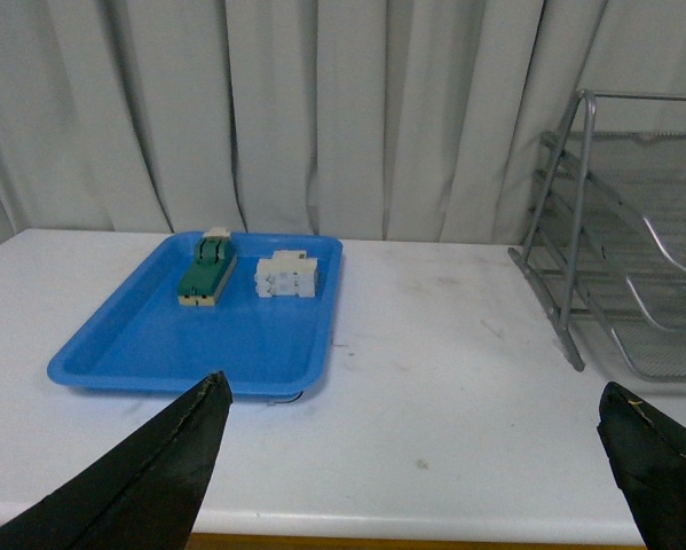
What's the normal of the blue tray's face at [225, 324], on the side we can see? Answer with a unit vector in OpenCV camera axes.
(0.00, -0.85, -0.52)
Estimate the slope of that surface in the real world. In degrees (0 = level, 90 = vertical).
0 degrees
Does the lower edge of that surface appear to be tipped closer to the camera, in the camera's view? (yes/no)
yes
